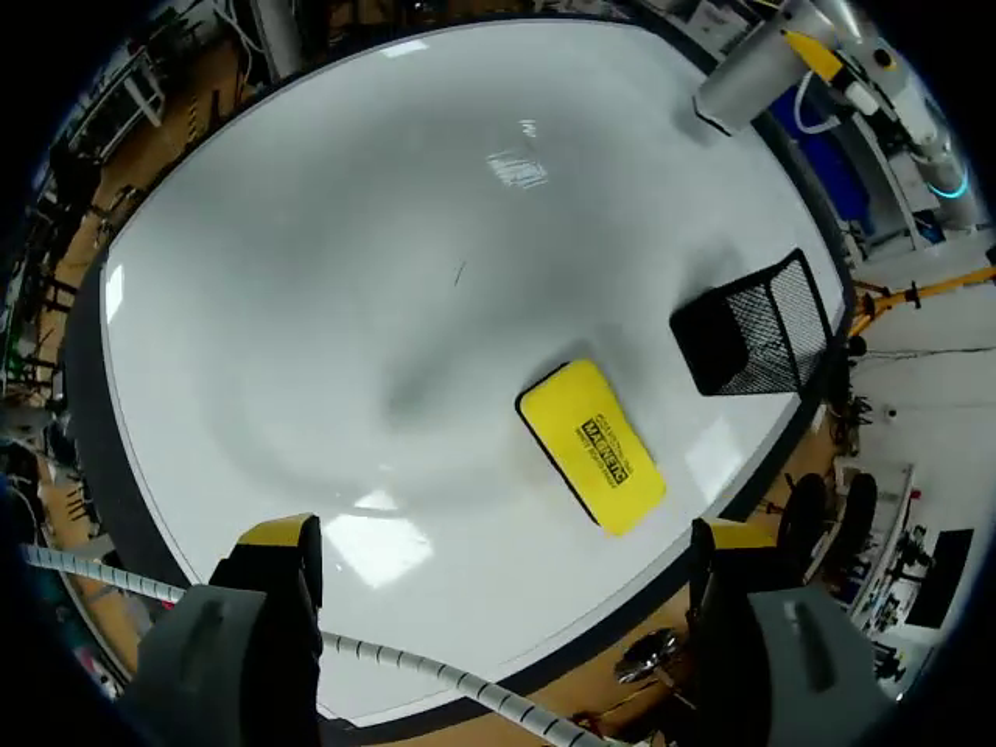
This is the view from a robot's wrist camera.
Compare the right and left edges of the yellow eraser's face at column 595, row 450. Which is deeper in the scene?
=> Right.
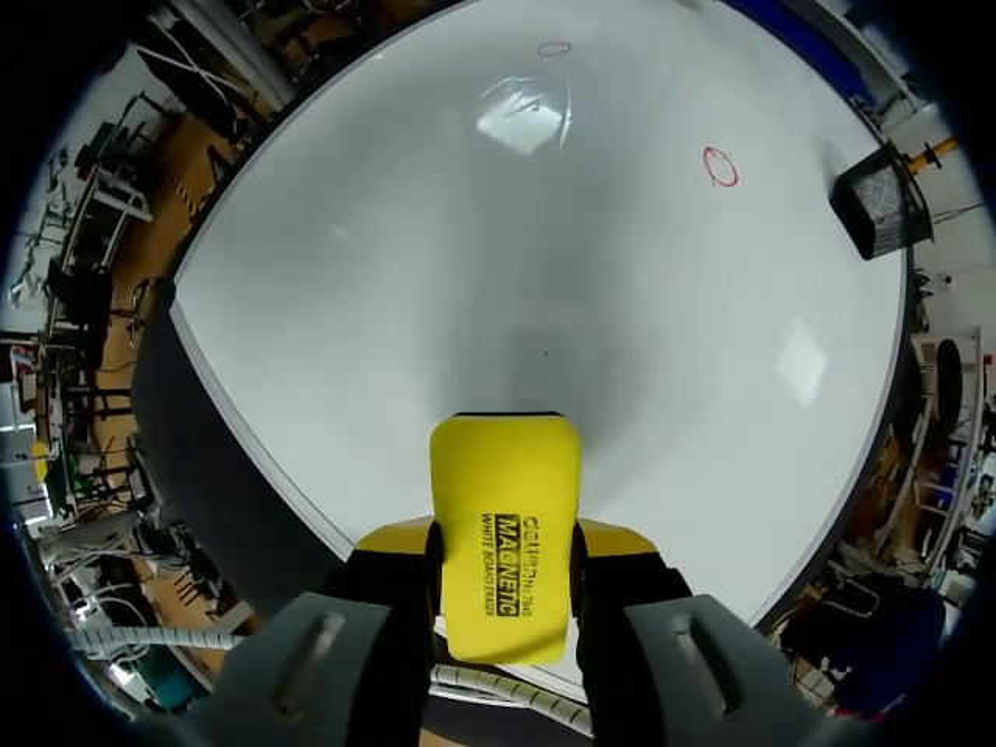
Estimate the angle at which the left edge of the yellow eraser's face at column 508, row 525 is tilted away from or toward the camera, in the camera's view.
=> 2 deg away.
